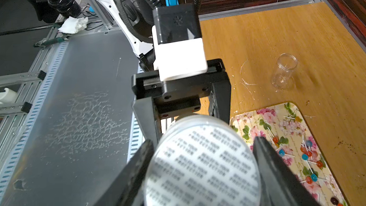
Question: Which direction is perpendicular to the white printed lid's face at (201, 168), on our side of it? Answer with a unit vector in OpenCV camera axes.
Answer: (-0.04, 0.01, -1.00)

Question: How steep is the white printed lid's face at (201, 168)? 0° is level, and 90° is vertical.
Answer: 24 degrees

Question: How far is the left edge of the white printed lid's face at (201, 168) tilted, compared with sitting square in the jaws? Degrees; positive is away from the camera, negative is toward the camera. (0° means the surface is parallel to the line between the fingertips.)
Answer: -3

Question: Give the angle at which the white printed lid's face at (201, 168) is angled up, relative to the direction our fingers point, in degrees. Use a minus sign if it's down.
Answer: 42

